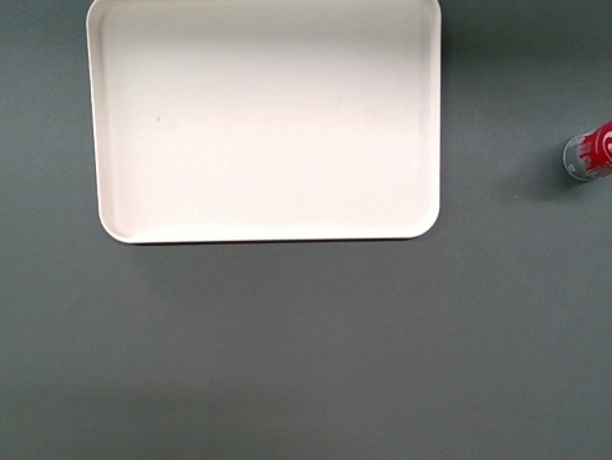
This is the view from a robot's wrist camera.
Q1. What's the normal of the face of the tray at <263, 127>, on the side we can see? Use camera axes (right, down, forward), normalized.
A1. (-0.02, -0.04, -1.00)

